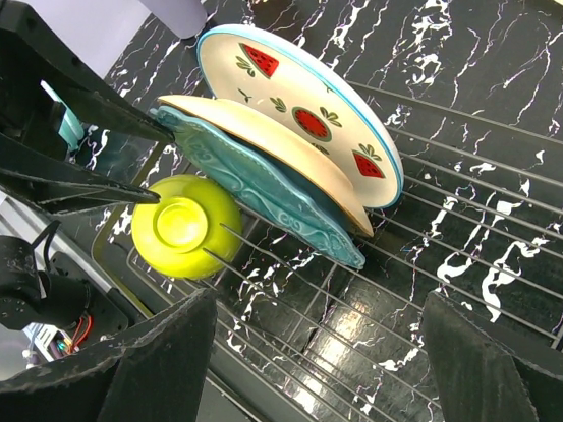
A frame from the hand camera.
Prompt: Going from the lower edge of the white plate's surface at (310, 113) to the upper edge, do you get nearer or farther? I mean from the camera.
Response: nearer

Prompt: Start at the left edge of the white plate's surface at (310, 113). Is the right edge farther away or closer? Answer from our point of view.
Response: closer

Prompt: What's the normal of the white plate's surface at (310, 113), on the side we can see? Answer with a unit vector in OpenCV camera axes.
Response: (-0.59, 0.79, -0.19)

